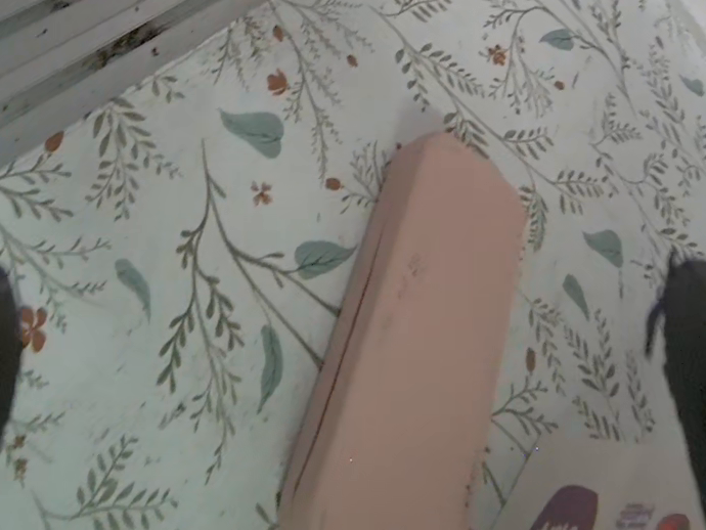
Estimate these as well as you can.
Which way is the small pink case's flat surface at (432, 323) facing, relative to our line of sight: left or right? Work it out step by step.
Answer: Normal (right, down, forward): [0.50, -0.08, -0.86]
Result: Right.
